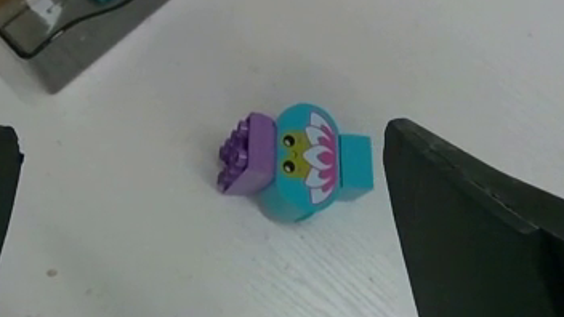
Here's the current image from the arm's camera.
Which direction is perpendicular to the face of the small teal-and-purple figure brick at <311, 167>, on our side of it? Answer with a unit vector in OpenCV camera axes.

x=0.31, y=-0.28, z=-0.91

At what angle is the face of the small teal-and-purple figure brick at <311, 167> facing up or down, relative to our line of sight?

17° up

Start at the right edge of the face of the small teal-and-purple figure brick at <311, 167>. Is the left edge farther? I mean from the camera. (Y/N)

N

